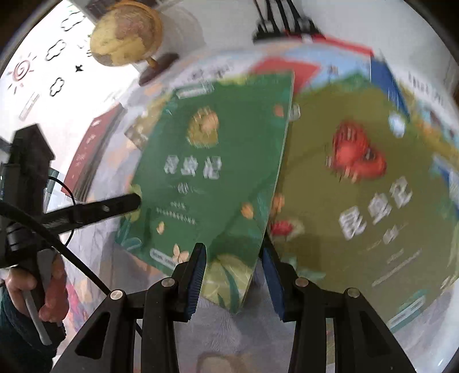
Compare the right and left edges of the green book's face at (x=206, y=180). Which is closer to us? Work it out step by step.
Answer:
Normal (right, down, forward): x=-0.40, y=-0.30, z=-0.87
Result: Right.
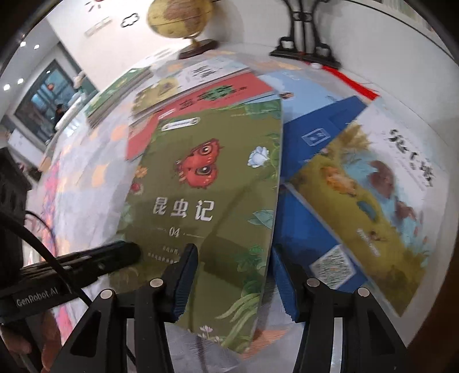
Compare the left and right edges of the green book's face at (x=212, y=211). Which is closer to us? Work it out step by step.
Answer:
Normal (right, down, forward): x=-0.33, y=-0.41, z=-0.85
Result: Right.
